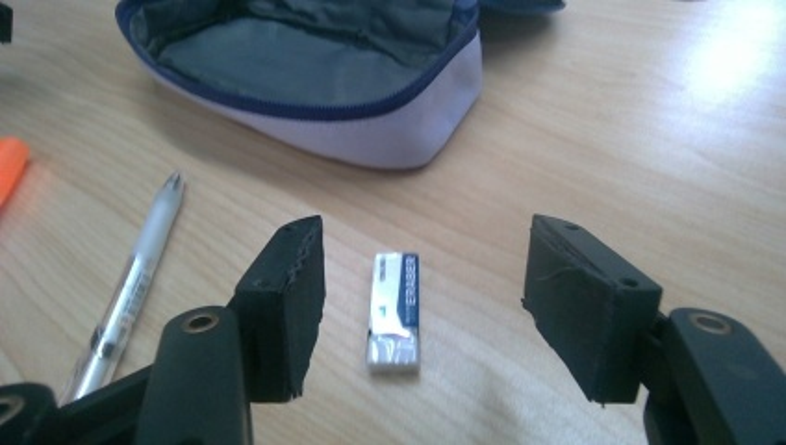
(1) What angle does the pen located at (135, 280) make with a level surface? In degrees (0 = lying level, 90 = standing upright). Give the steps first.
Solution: Ends: upper (180, 173); lower (82, 405)
Axis, lower to upper (right, down, forward): (-0.02, -0.80, 0.61)
Up: (-0.08, -0.61, -0.79)
Result: 1°.
